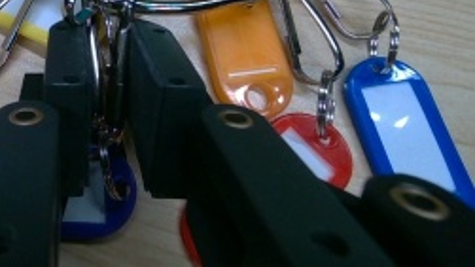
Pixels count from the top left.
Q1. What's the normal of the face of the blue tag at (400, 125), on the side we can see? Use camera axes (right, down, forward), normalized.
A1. x=0.34, y=-0.14, z=-0.93

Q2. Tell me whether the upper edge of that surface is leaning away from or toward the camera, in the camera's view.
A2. away

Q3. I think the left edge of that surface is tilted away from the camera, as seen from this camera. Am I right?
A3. no

